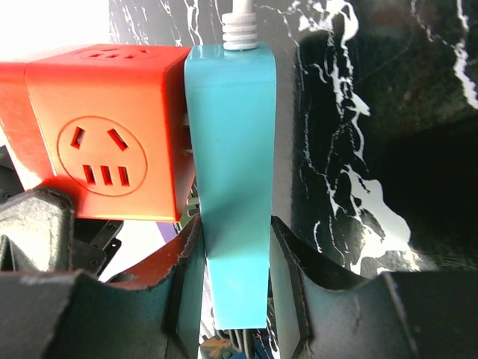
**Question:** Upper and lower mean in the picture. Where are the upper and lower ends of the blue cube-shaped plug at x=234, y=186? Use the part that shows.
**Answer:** x=228, y=44 and x=242, y=328

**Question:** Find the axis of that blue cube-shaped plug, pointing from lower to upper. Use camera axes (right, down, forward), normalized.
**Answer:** (-0.03, -0.82, -0.57)

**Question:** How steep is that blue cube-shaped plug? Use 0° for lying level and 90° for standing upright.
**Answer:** 0°

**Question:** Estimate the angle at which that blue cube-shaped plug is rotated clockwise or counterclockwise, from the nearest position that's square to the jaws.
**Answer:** counterclockwise by 1°

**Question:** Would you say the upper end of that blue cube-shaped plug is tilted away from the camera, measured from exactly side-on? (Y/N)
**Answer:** N

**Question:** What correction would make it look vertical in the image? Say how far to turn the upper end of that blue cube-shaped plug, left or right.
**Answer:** turn it right by 3°

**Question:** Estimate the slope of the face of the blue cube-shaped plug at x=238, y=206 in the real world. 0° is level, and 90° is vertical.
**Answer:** 64°

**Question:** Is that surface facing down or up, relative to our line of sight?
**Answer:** down

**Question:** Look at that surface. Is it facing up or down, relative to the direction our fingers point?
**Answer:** up

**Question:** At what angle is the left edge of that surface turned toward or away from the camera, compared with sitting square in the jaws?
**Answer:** toward by 4°

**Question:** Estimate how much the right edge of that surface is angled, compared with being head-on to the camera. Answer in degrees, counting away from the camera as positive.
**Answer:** 4

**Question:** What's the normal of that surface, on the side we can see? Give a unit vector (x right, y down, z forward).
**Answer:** (0.06, 0.57, -0.82)

